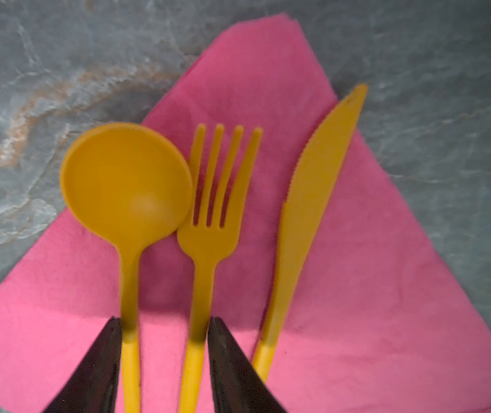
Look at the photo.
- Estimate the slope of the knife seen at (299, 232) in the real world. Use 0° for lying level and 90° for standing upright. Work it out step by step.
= Ends: upper (343, 83); lower (256, 376)
Axis, lower to upper (right, down, forward): (0.20, -0.93, -0.31)
Up: (0.23, 0.35, -0.91)
Result: 0 deg
